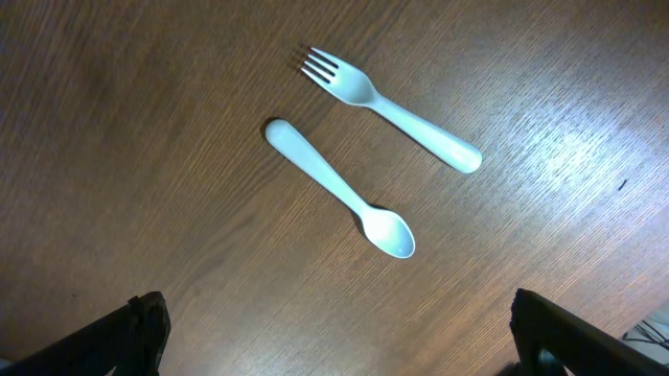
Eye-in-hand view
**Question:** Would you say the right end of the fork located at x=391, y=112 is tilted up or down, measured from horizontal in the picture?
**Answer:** Down

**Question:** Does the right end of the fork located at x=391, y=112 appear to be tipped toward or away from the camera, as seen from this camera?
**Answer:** Away

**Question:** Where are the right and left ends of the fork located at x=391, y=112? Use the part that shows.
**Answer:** x=478, y=167 and x=305, y=58

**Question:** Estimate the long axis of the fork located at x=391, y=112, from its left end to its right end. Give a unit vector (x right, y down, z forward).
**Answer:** x=0.85, y=0.48, z=0.20

